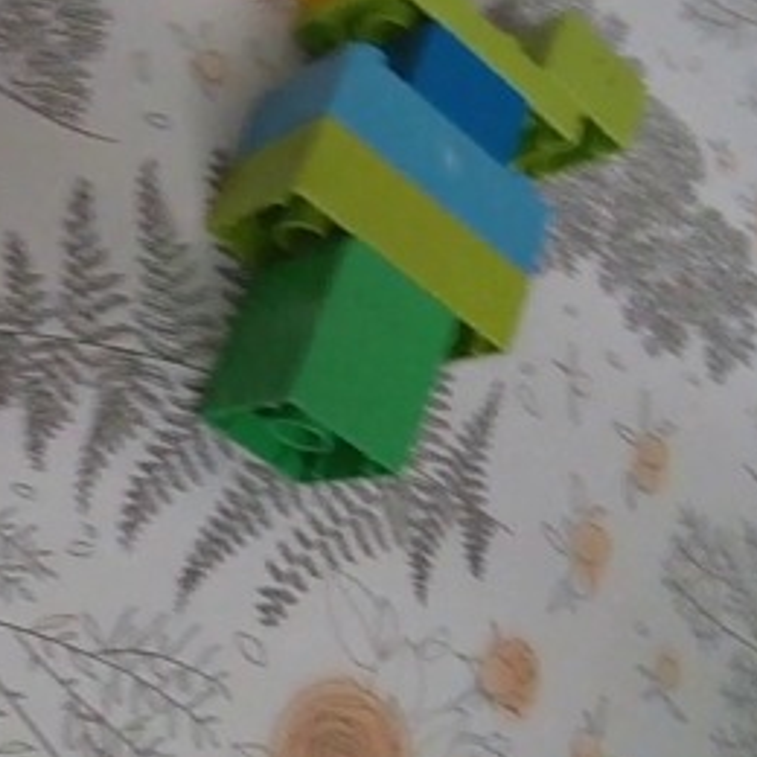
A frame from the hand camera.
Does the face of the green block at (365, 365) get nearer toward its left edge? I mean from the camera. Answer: Yes
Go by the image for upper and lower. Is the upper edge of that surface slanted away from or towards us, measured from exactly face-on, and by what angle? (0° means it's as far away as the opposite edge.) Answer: Away by 11°
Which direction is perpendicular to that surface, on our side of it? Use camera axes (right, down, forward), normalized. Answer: x=0.65, y=-0.14, z=-0.74
